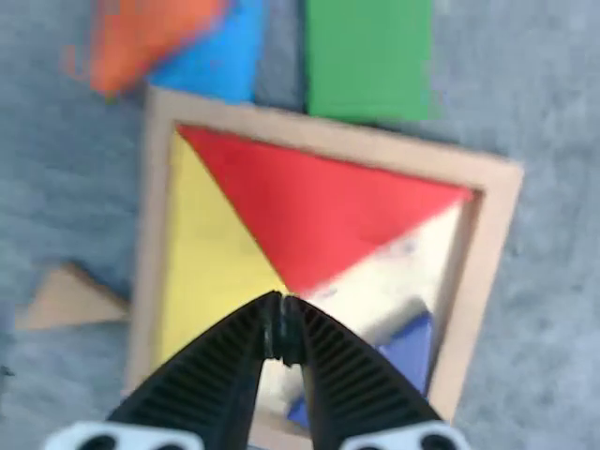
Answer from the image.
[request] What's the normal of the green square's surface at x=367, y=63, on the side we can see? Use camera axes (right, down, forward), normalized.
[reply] [-0.16, 0.21, -0.96]
